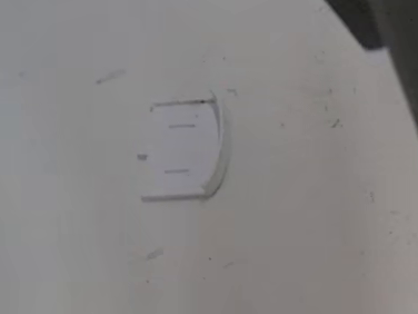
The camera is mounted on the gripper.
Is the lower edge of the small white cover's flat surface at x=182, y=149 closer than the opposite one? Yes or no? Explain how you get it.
Normal (right, down, forward): (-0.46, -0.44, -0.77)
Result: Yes
